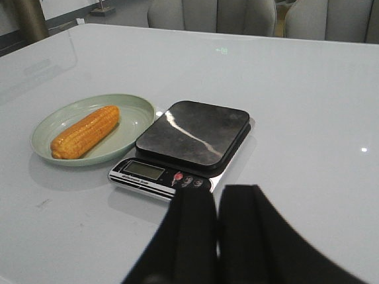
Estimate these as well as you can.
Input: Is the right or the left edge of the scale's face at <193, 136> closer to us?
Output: Right.
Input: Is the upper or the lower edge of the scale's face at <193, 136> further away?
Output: Upper.
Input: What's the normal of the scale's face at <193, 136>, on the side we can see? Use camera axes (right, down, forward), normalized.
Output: [-0.11, -0.79, -0.60]
